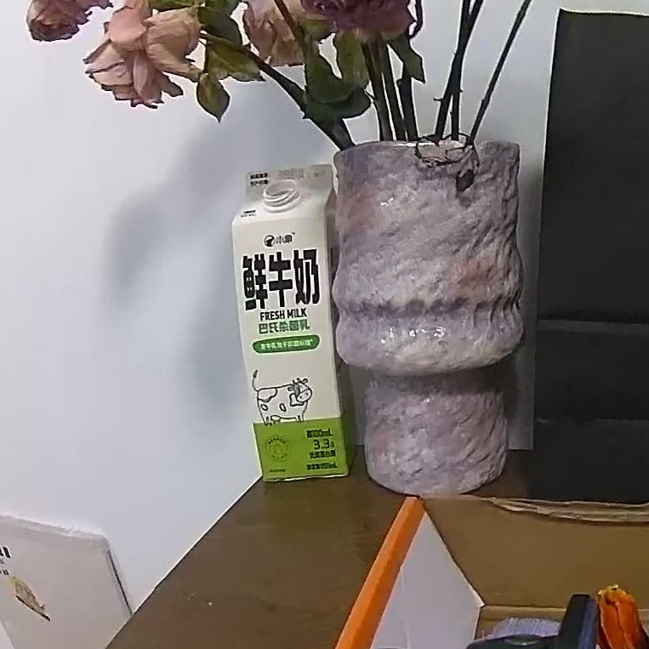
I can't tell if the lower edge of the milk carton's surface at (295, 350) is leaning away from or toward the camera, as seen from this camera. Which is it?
Away
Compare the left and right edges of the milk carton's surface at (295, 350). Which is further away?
Left
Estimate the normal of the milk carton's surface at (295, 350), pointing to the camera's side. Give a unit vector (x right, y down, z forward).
[-0.18, 0.20, -0.96]
